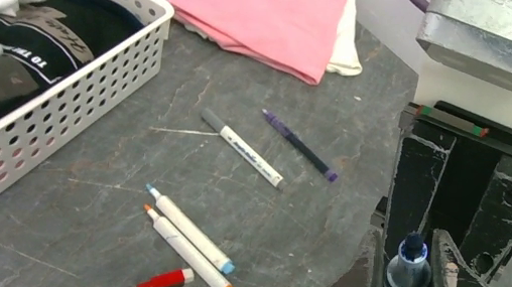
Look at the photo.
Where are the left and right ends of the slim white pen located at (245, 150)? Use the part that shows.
(203, 110) and (283, 187)
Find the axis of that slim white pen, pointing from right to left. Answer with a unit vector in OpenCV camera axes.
x=-0.66, y=-0.66, z=0.37
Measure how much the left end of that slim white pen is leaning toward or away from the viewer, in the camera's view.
22° away
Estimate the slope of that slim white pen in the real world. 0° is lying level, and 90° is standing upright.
0°
